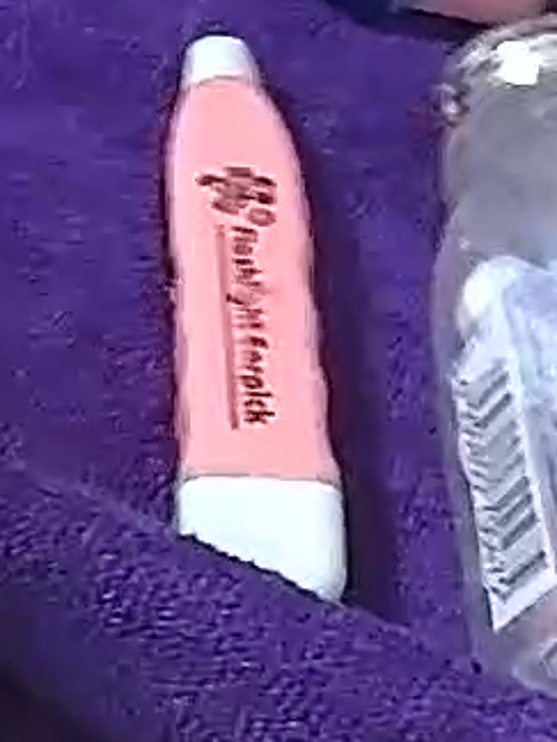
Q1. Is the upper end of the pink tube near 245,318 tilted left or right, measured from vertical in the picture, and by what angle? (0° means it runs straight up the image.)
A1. 5° left.

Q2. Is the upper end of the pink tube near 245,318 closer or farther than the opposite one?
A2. Farther.

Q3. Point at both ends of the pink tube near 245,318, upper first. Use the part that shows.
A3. 218,34 and 265,603

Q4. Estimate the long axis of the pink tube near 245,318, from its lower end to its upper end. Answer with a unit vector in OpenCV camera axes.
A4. x=-0.07, y=-0.76, z=0.64

